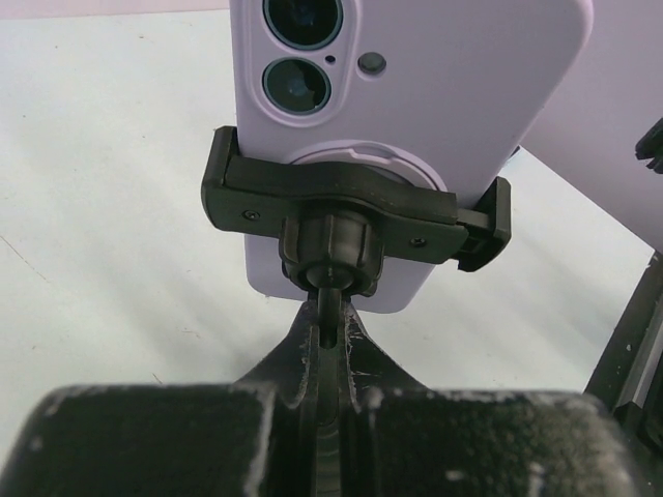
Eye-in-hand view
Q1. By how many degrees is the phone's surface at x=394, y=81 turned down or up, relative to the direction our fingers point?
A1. 3° down

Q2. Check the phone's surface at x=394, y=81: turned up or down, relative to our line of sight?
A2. down

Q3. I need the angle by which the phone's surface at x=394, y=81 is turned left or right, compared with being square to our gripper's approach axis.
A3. 3° left

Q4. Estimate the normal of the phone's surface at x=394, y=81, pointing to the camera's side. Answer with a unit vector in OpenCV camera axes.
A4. [-0.06, 0.80, -0.60]

